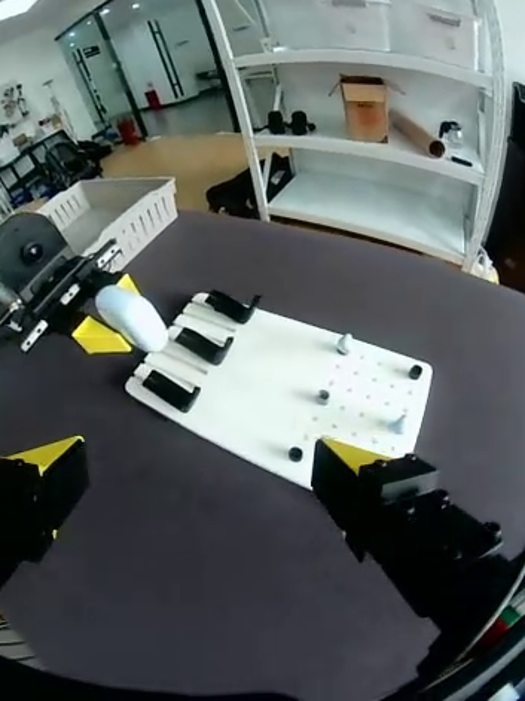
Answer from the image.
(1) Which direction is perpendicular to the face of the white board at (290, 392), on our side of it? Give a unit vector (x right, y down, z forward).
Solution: [-0.11, -0.56, -0.82]
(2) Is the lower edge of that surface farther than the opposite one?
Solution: No.
